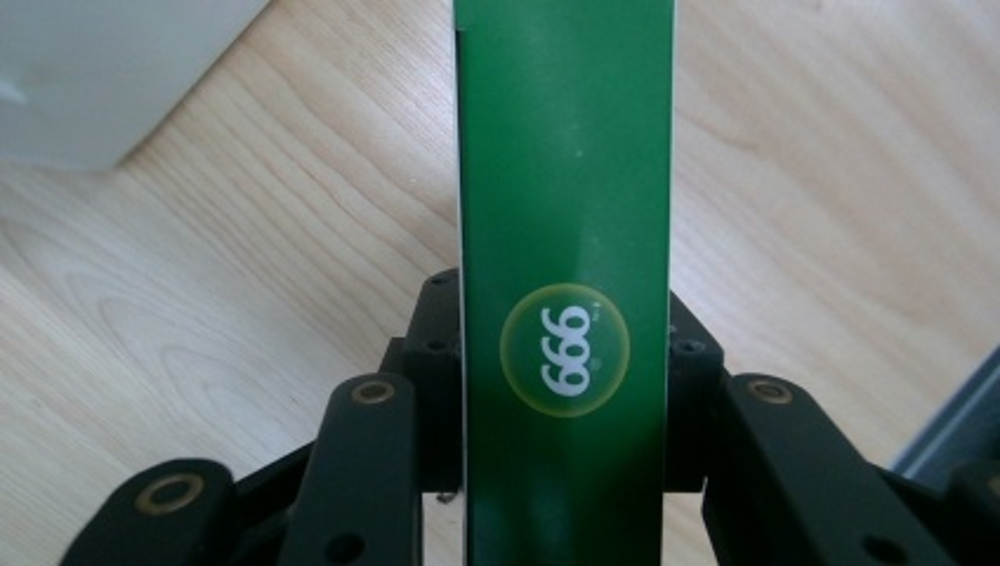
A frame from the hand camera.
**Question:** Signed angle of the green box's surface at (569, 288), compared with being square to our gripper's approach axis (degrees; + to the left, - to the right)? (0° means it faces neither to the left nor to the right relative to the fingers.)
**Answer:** 1

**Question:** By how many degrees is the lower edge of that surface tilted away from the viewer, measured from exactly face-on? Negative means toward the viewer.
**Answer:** 7

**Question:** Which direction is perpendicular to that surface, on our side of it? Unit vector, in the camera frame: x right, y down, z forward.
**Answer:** [-0.01, 0.10, -0.99]

